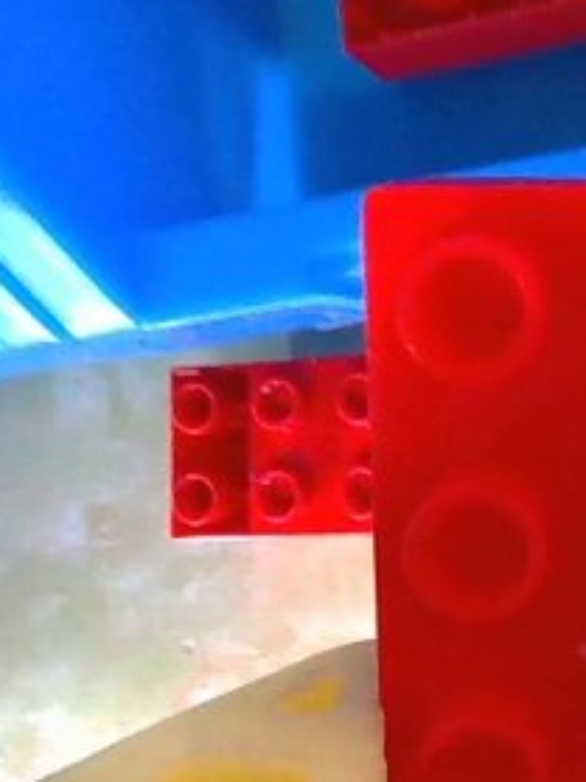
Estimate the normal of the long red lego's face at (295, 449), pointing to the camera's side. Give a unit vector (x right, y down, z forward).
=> x=-0.46, y=-0.02, z=-0.89
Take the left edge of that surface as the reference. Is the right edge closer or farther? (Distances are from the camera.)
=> Closer
